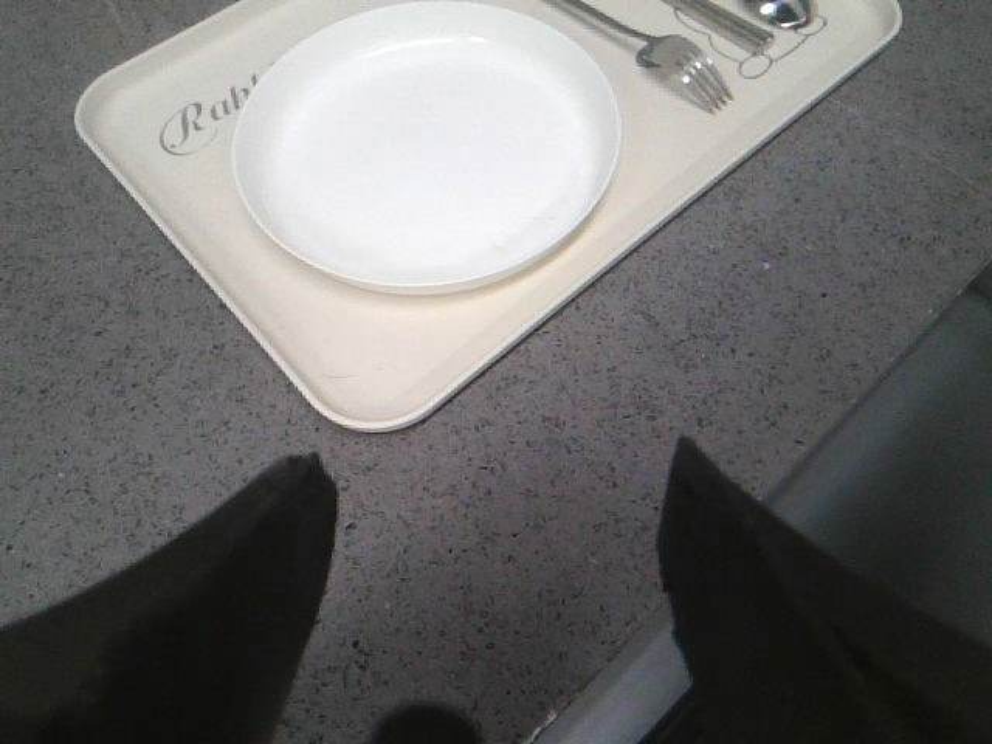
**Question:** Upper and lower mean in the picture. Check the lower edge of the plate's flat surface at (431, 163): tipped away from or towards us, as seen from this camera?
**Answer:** towards

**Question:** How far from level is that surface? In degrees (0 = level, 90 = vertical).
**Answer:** 0°

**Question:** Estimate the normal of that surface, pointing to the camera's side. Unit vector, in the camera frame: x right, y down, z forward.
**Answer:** (-0.04, -0.46, -0.89)

